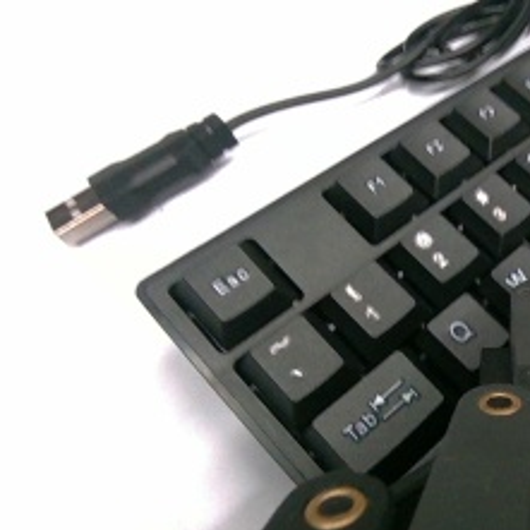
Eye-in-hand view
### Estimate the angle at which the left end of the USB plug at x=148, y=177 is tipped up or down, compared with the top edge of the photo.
Down by 32°

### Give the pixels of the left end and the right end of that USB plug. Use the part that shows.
x=56, y=233 and x=228, y=127

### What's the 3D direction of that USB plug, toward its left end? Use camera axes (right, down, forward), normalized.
x=-0.78, y=0.63, z=-0.03

